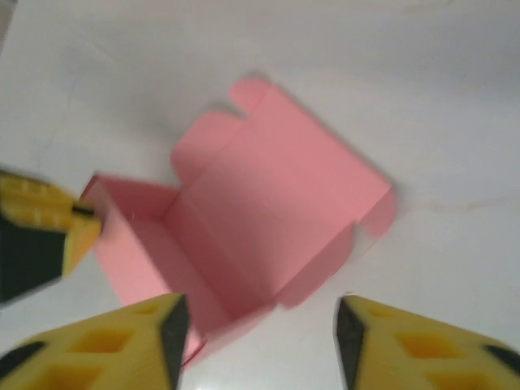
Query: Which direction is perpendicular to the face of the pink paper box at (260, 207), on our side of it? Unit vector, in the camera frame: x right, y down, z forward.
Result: x=-0.37, y=-0.15, z=-0.92
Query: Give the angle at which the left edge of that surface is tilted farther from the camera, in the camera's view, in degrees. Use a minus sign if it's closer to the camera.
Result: 22
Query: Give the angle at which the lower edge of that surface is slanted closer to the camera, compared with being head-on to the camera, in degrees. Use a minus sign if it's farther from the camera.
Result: 7
